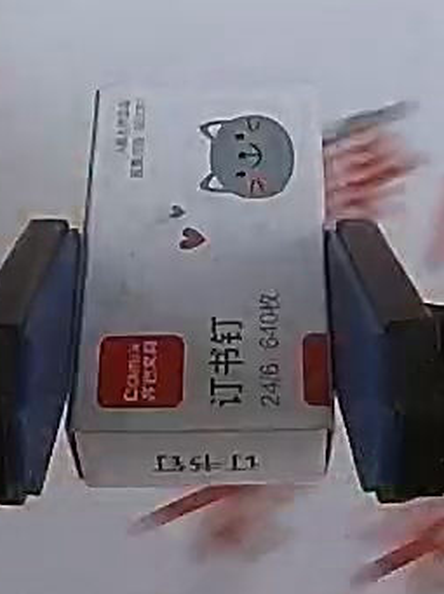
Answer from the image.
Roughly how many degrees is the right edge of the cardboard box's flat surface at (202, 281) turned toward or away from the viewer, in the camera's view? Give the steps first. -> Normal (right, down, forward): x=0.02, y=-0.52, z=-0.85
Result: Away by 1 deg.
